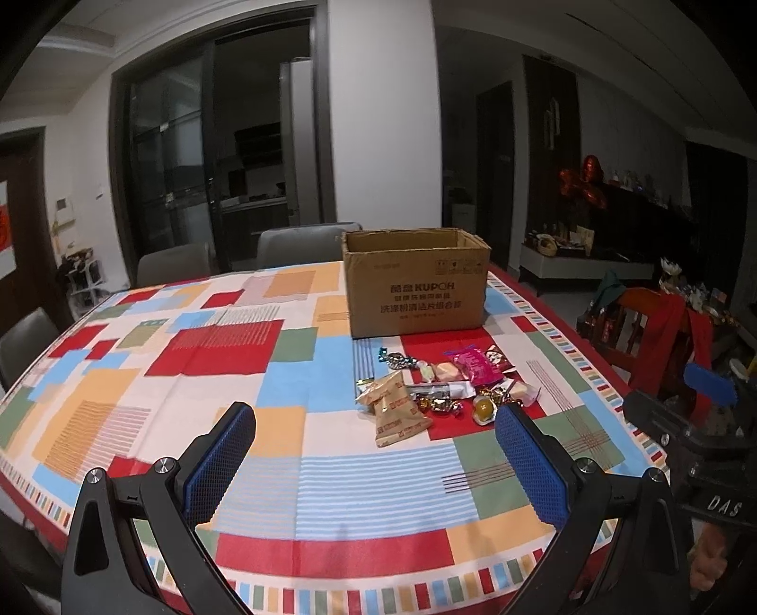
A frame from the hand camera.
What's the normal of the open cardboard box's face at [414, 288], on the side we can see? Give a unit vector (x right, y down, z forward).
x=0.10, y=0.48, z=-0.87

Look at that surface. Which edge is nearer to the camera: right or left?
Left.

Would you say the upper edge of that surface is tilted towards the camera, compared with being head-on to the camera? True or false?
True.

